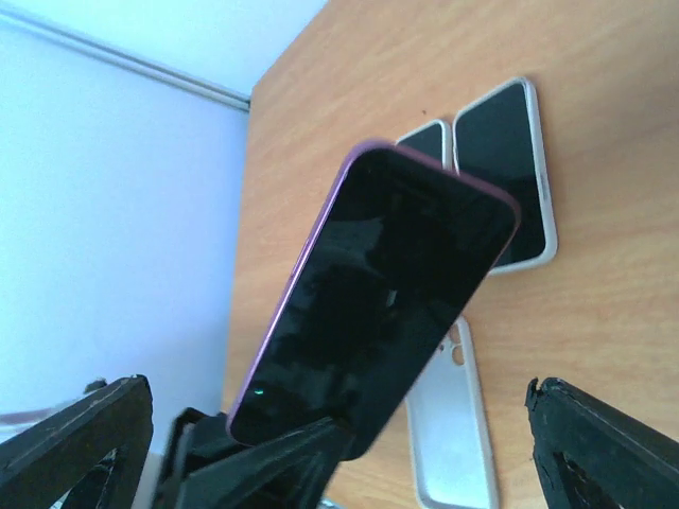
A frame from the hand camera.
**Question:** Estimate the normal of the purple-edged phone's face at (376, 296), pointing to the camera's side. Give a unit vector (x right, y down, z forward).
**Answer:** [0.08, 0.46, -0.89]

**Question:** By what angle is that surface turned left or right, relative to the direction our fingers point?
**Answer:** right by 5 degrees

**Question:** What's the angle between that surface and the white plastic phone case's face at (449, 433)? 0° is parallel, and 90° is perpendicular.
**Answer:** 70 degrees

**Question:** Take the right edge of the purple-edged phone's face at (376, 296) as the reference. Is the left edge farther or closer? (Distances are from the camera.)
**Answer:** closer

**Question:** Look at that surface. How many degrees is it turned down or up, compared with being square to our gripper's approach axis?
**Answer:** down by 1 degree

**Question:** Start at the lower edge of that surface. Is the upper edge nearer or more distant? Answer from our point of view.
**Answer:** nearer

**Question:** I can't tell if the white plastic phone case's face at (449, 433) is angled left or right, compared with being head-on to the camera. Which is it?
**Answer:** left

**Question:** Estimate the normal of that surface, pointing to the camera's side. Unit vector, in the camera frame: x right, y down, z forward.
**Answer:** [-0.83, -0.15, -0.53]

